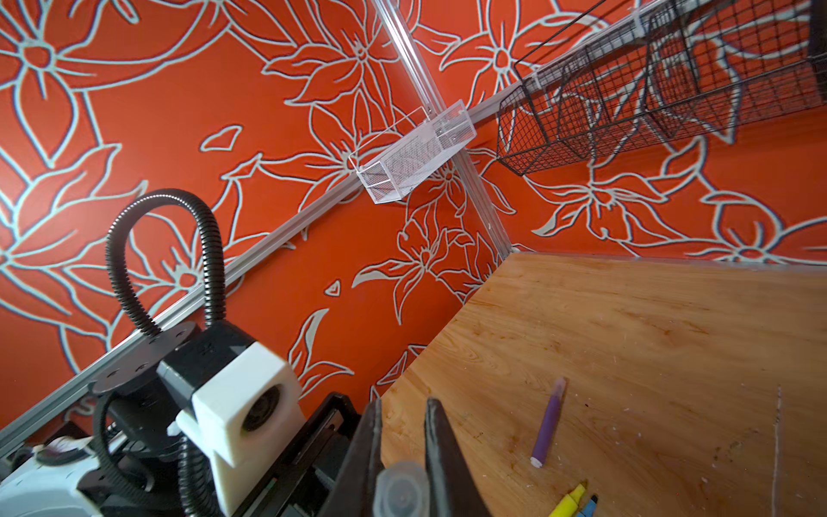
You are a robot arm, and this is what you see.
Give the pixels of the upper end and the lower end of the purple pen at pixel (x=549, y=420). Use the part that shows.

(x=562, y=377) and (x=535, y=467)

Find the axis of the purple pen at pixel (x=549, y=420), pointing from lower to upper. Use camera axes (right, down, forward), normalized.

[0.56, -0.58, 0.59]

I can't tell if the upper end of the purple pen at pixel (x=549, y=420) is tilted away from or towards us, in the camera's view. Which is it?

away from us

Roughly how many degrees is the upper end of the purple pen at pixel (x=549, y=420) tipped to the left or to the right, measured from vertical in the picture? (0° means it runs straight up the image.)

to the right by 17 deg

